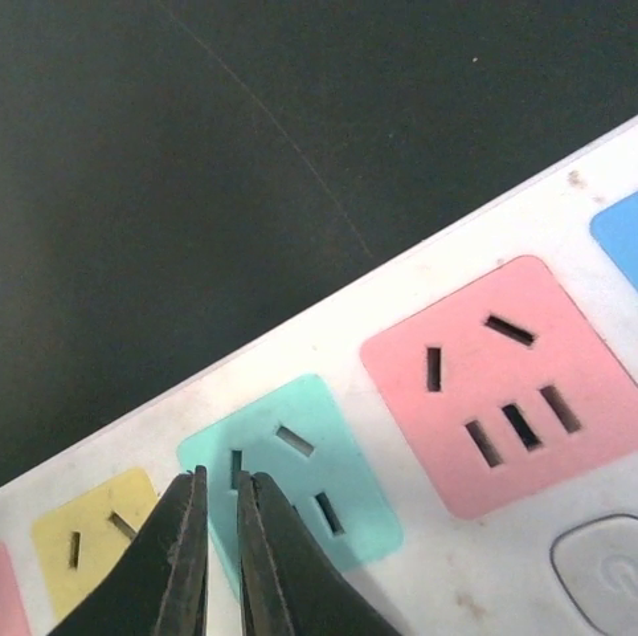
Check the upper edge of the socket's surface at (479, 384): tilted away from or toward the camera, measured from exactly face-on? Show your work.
Normal (right, down, forward): (-0.24, -0.25, -0.94)
Result: away from the camera
